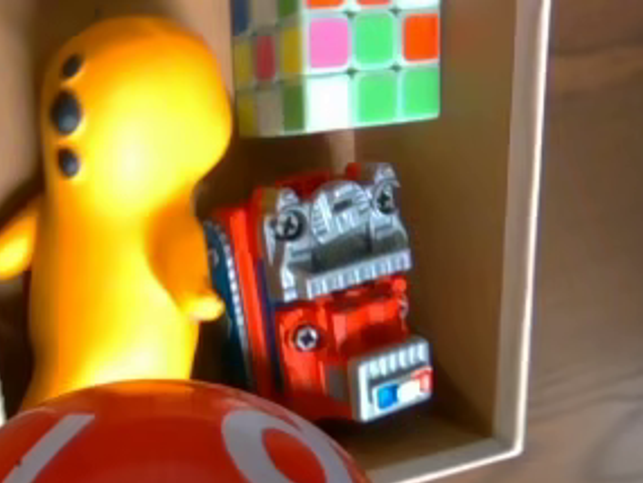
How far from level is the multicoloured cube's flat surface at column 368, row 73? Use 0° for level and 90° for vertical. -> 0 deg
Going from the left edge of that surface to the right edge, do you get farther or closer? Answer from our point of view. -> farther
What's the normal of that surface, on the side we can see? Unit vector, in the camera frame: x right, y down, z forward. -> x=0.51, y=0.08, z=-0.86
